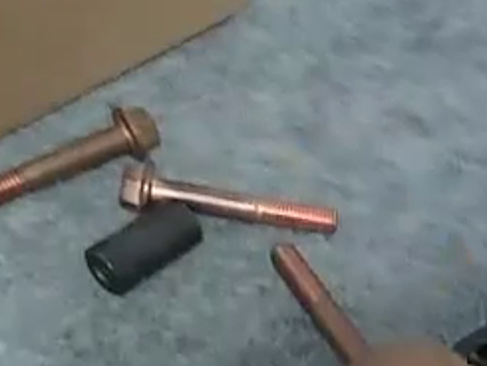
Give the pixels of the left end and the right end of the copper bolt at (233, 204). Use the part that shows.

(122, 182) and (337, 225)

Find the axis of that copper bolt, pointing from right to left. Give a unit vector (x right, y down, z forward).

x=-0.98, y=-0.19, z=-0.08

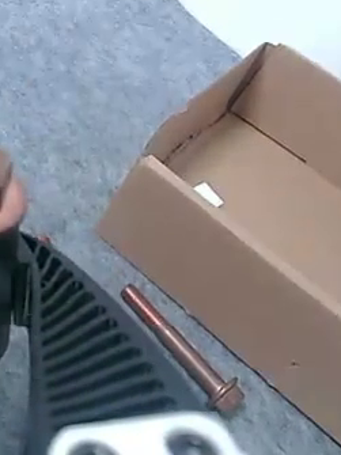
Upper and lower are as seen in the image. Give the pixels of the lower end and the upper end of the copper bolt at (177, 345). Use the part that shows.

(236, 409) and (124, 288)

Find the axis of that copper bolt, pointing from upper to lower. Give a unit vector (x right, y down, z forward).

x=0.69, y=0.68, z=-0.22

